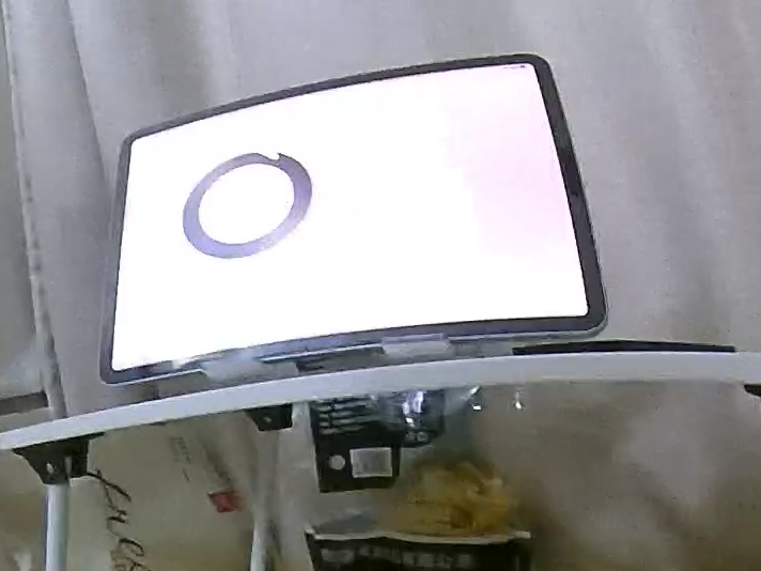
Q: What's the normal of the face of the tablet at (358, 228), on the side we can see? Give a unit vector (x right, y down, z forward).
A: x=-0.25, y=-0.50, z=-0.83
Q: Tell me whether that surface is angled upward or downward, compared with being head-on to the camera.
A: Upward
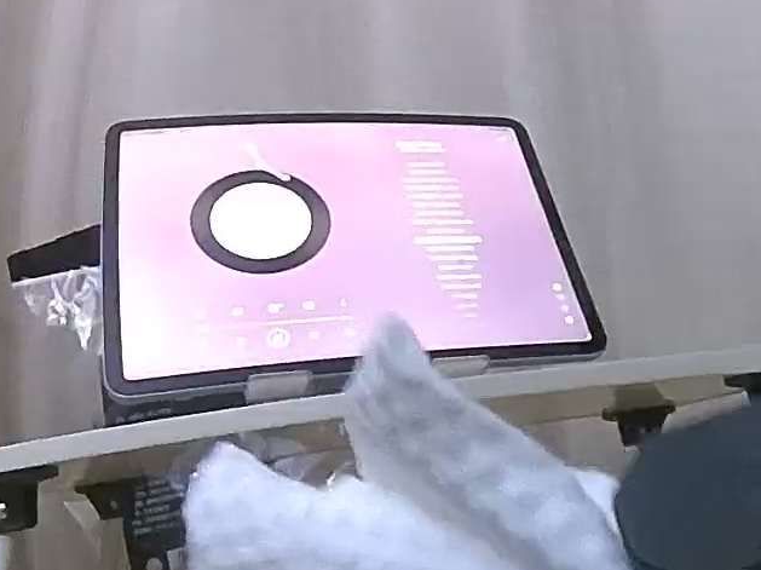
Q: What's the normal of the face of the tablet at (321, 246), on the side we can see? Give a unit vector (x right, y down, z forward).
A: x=0.19, y=-0.63, z=-0.75
